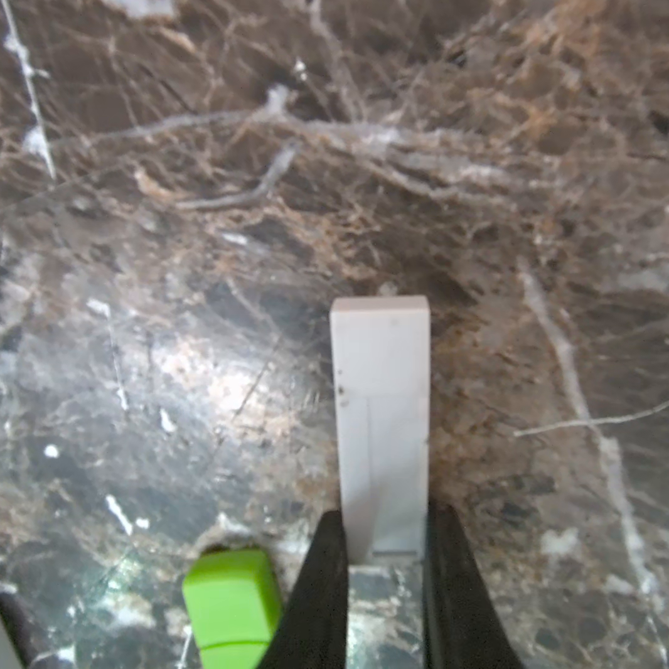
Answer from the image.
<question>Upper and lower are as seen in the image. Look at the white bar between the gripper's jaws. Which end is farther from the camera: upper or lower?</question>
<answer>lower</answer>
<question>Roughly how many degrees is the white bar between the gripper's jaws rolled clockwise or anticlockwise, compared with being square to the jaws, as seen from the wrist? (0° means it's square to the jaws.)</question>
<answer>anticlockwise by 1°</answer>
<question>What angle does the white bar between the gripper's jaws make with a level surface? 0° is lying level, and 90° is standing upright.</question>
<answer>1°</answer>
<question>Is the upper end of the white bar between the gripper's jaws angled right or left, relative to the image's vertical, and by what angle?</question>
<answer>left by 1°</answer>
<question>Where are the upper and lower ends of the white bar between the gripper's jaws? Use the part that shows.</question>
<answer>x=379, y=297 and x=384, y=563</answer>
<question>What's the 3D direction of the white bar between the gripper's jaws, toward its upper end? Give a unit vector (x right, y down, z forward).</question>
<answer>x=-0.05, y=-0.94, z=-0.34</answer>
